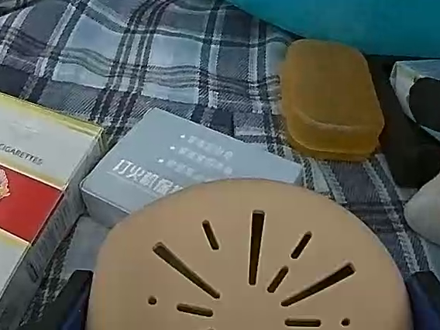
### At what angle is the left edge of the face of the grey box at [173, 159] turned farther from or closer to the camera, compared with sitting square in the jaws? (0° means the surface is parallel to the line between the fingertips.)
5° closer.

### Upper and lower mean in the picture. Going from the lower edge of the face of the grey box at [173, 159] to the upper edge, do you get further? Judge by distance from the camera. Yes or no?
Yes.

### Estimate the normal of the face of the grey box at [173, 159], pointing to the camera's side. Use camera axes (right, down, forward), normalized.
[0.06, -0.66, -0.75]

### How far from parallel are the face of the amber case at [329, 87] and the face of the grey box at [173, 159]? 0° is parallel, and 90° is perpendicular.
6°.

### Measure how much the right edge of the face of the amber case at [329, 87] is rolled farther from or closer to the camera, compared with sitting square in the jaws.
8° farther.

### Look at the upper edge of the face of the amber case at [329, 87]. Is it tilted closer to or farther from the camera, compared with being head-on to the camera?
Farther.

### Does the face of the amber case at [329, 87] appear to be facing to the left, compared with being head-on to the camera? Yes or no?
No.

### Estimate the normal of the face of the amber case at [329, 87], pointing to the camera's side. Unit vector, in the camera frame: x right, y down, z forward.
[0.10, -0.58, -0.81]

